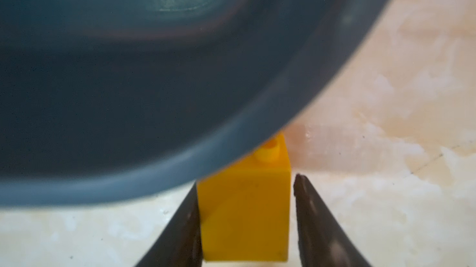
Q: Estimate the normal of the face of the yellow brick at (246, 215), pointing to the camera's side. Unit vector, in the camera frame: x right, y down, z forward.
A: x=-0.06, y=0.48, z=-0.88
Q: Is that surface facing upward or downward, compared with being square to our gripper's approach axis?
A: Up.
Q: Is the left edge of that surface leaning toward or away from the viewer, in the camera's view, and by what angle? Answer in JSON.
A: {"direction": "away", "degrees": 2}
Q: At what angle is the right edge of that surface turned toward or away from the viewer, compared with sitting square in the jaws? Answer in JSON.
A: {"direction": "toward", "degrees": 1}
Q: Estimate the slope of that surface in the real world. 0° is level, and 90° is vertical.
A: 3 deg.
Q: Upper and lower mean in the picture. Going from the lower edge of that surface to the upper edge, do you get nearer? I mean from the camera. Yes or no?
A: Yes.
